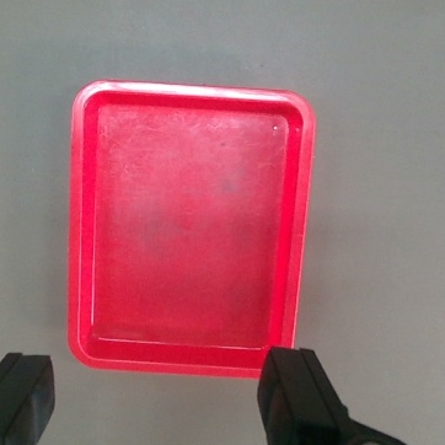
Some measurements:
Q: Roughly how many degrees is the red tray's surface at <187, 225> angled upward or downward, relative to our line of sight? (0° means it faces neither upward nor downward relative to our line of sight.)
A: Down by 11°.
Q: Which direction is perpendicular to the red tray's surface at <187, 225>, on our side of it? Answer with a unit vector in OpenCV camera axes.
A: [0.06, 0.18, -0.98]
